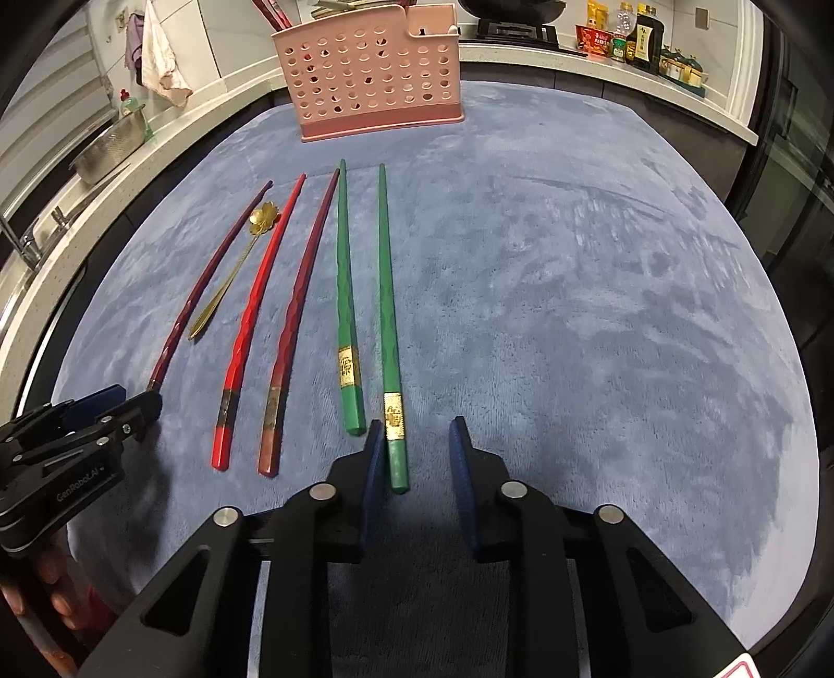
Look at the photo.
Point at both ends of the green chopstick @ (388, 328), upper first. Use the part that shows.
(382, 164) and (400, 493)
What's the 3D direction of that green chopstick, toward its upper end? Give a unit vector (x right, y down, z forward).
x=-0.09, y=-0.83, z=0.55
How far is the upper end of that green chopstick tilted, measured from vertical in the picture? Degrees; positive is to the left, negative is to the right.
3
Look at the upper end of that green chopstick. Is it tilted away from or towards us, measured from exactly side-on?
Away from us.
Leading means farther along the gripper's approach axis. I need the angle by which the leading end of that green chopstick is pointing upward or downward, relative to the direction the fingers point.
Upward by 44 degrees.
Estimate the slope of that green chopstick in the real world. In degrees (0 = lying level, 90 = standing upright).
1 degree.
